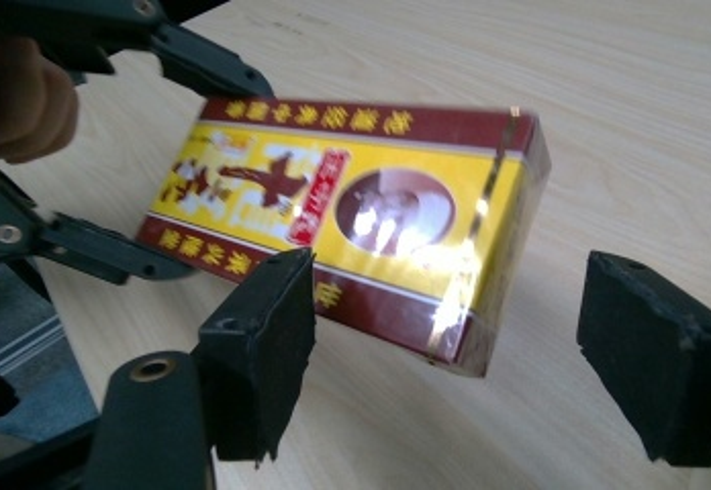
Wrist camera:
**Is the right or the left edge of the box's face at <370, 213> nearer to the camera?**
the right edge

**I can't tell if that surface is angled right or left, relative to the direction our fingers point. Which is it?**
left

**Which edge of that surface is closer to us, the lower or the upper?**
the lower edge

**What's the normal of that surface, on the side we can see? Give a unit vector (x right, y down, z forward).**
[-0.50, -0.31, -0.81]

